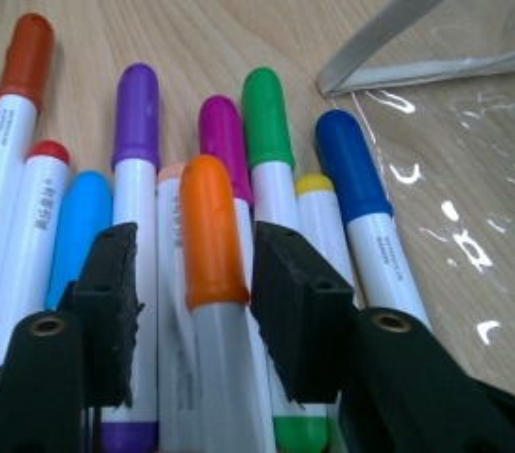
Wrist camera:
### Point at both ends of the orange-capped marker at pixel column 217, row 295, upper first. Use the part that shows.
column 205, row 155 and column 232, row 451

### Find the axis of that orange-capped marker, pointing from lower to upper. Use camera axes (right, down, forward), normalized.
(-0.13, -0.91, 0.39)

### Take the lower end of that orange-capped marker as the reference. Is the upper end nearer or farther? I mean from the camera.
farther

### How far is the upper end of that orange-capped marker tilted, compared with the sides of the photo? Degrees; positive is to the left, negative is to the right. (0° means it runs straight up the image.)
5

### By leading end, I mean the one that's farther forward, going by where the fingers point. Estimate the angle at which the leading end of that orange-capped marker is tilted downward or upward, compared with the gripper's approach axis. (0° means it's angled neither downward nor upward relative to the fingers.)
up by 49°

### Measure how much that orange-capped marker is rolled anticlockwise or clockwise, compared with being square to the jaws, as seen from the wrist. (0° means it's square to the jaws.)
anticlockwise by 3°

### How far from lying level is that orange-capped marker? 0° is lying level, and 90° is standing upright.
2°

